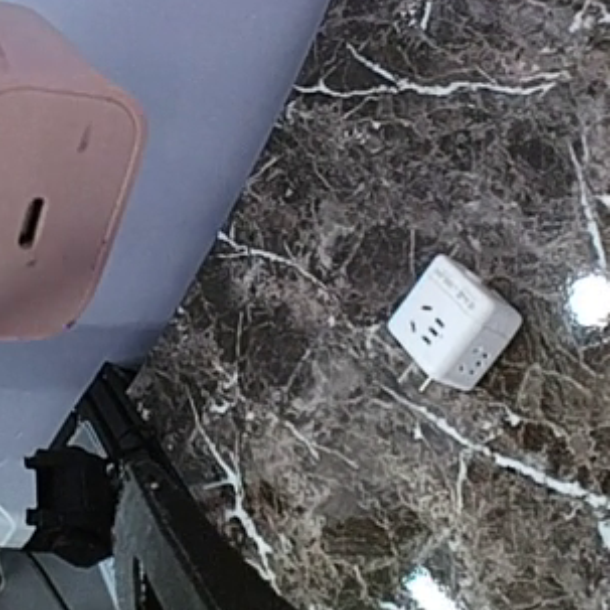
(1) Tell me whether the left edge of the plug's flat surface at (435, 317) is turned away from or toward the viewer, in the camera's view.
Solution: Away.
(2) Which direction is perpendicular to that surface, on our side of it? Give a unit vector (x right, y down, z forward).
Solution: (-0.65, -0.24, -0.72)
